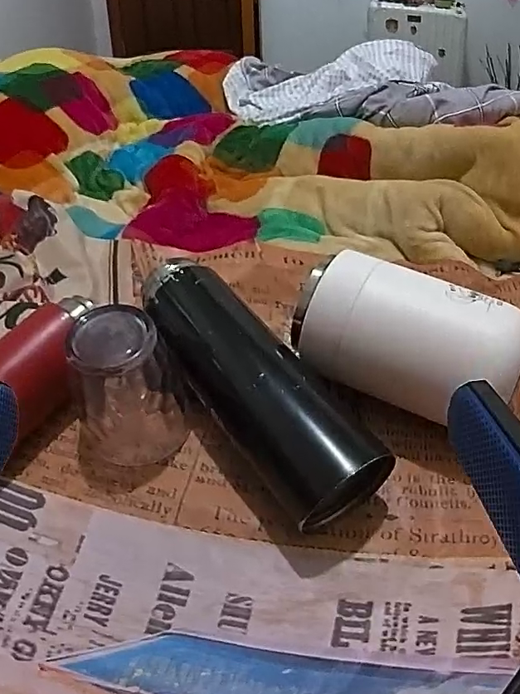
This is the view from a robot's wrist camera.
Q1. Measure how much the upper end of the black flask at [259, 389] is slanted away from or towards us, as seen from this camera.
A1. 34° away from us

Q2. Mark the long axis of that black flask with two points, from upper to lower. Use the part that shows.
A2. [159, 270] and [363, 504]

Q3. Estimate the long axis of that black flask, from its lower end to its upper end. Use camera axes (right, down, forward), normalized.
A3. (-0.56, -0.61, 0.56)

